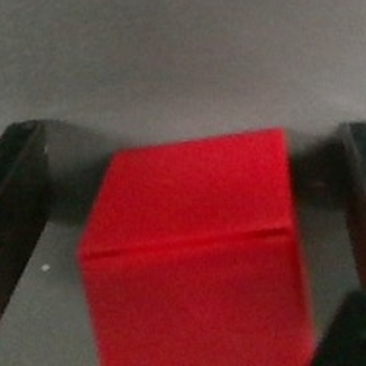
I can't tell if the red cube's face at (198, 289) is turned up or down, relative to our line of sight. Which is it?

down

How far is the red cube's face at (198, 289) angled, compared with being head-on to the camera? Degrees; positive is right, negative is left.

-3

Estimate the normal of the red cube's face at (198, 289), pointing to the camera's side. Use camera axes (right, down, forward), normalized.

(-0.07, 0.42, -0.91)

